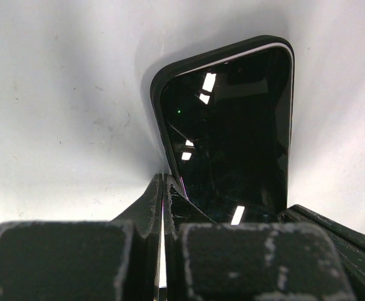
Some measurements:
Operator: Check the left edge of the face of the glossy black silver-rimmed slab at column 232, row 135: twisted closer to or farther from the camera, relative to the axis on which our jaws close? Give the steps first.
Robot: Normal (right, down, forward): x=0.31, y=0.47, z=-0.83
Line between the fingertips: x=1.00, y=-0.01, z=0.07
Result: Closer.
